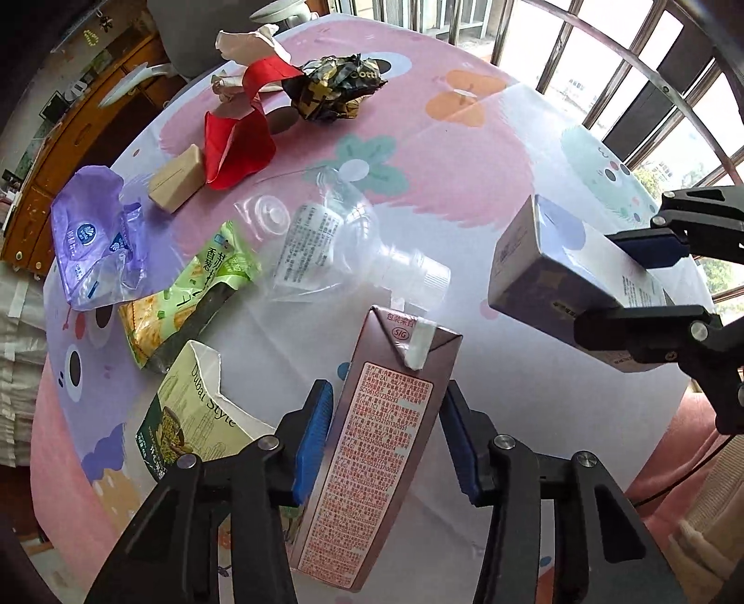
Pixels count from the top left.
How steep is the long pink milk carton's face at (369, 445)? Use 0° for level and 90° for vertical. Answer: 2°
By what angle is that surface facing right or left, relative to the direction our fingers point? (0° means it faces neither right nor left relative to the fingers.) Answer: 4° left
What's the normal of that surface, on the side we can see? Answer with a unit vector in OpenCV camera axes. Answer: (-0.08, -0.25, -0.97)
